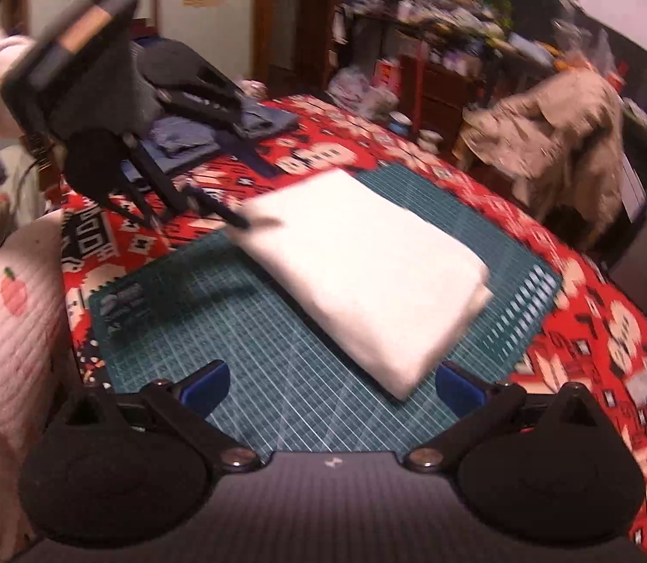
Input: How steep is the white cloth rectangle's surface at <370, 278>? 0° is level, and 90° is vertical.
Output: 5 degrees
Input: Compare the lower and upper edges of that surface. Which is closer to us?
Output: the lower edge
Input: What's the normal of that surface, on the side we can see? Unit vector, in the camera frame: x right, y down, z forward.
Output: (0.03, -0.61, -0.80)
